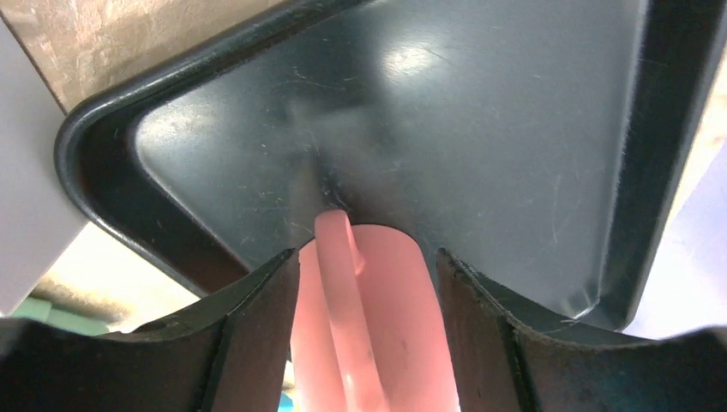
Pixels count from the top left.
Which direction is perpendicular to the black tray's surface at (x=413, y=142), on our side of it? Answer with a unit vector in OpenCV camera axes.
x=0.16, y=0.68, z=-0.72
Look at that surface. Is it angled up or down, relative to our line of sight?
Down.
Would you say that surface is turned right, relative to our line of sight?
Yep.
